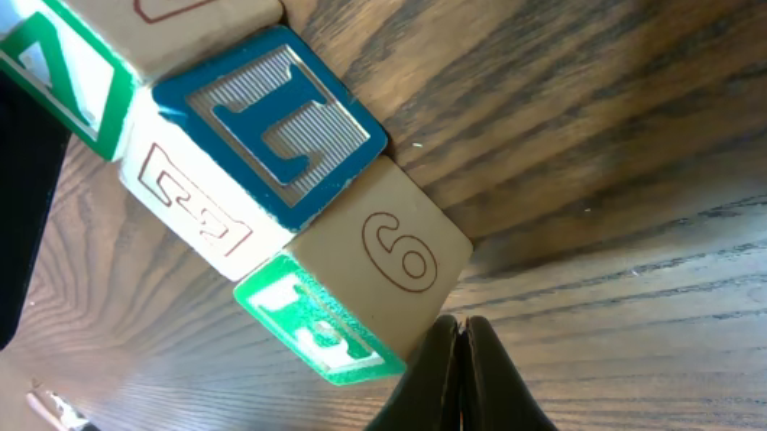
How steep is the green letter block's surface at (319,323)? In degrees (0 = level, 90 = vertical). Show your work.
Normal (right, down, forward): [-0.47, 0.61, -0.64]
Up: [-0.50, 0.62, -0.60]
Result: 3 deg.
